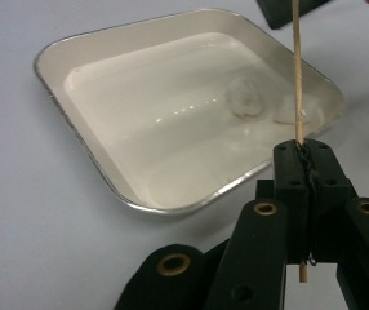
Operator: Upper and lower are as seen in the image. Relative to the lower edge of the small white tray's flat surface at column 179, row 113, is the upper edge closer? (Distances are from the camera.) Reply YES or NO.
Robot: NO
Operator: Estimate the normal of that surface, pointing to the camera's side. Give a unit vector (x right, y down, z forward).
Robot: (-0.07, -0.60, -0.79)
